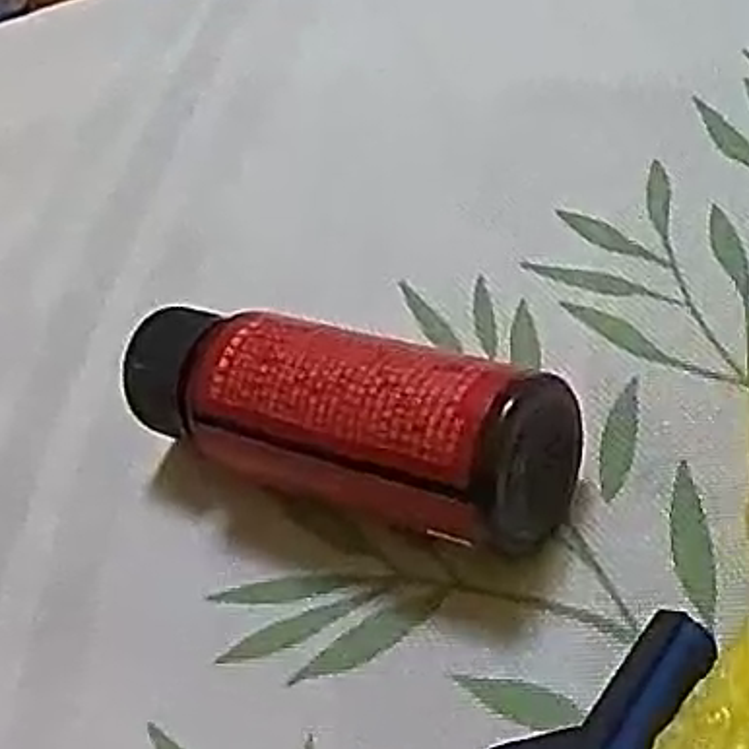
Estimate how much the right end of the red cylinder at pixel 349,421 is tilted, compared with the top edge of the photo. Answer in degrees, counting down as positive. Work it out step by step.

Ends: right 575,487; left 128,349
Result: 17

